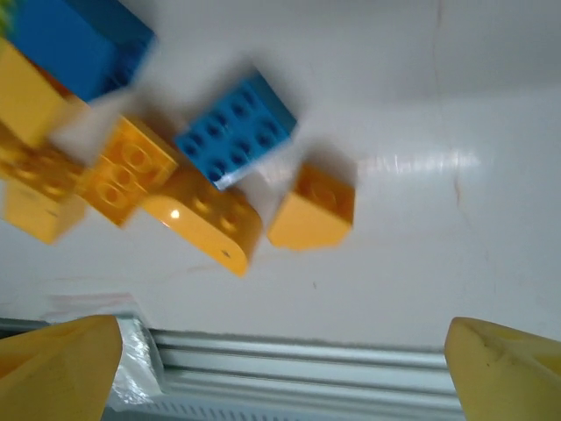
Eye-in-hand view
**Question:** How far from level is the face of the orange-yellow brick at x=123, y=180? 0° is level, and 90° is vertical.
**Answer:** 2 degrees

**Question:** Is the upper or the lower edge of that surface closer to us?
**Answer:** The upper edge

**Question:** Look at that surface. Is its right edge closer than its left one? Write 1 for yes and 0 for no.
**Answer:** 1

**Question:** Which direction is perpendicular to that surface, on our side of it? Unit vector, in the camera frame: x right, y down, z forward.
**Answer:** x=-0.23, y=0.51, z=-0.83

